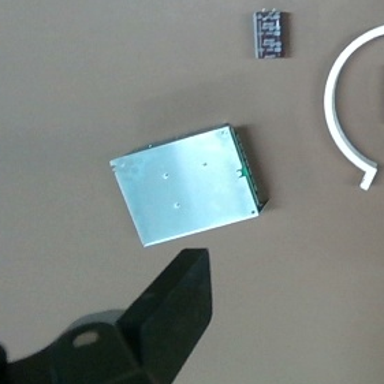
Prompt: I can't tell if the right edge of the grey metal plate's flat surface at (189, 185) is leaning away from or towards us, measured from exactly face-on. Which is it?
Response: Towards us

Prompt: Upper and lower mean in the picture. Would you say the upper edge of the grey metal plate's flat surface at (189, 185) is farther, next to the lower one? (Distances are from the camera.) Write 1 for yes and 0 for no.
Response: 0

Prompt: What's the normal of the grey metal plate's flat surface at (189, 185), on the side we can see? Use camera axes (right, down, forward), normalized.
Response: [-0.36, 0.34, -0.87]

